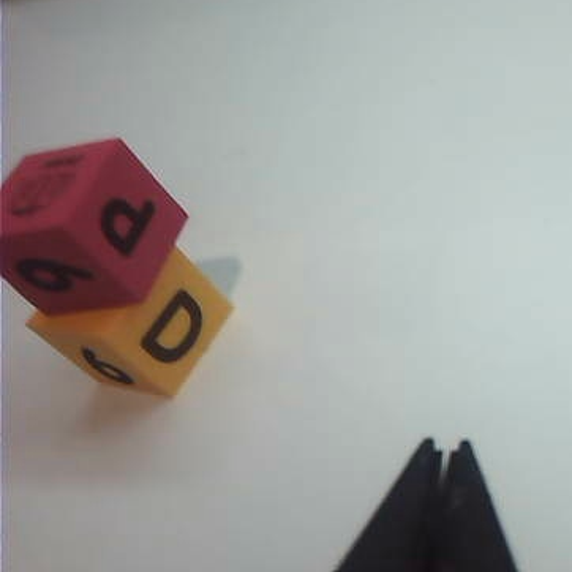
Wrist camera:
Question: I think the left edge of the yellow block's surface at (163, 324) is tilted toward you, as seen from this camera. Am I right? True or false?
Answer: True

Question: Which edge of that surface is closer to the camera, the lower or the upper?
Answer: The upper edge

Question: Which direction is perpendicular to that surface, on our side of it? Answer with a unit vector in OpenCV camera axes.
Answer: x=0.75, y=0.11, z=-0.65

